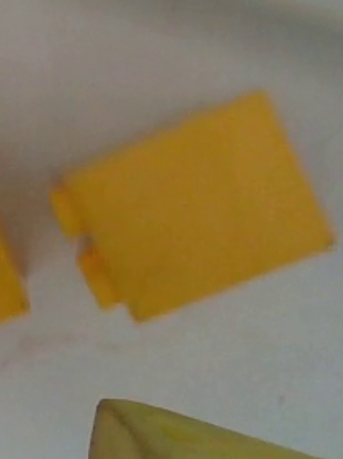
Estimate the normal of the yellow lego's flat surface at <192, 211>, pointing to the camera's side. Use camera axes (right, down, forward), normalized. [0.22, 0.12, -0.97]
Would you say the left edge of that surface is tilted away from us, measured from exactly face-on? no
